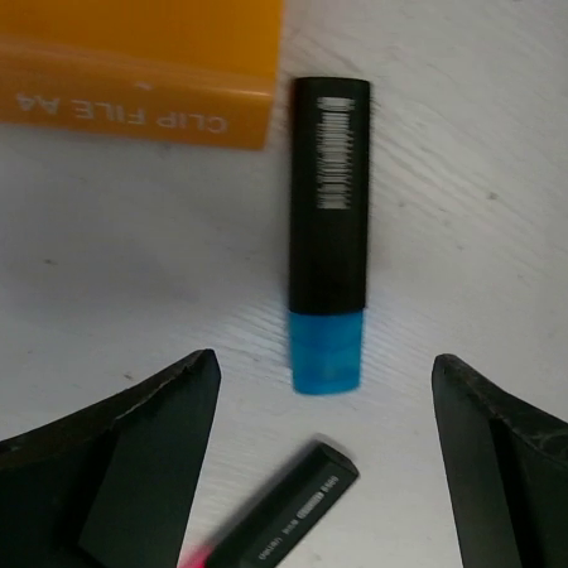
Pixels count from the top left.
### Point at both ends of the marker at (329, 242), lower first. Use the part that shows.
(325, 394) and (334, 78)

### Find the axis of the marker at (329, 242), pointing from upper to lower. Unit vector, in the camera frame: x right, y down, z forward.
x=0.00, y=0.96, z=0.29

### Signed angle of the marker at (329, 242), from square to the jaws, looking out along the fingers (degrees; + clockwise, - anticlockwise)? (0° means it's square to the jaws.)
3

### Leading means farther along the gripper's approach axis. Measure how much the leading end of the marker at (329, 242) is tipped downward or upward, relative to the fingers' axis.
59° up

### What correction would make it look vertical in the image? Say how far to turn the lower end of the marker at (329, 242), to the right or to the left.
Turn it 2° right

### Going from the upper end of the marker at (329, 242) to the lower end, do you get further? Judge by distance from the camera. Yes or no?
Yes

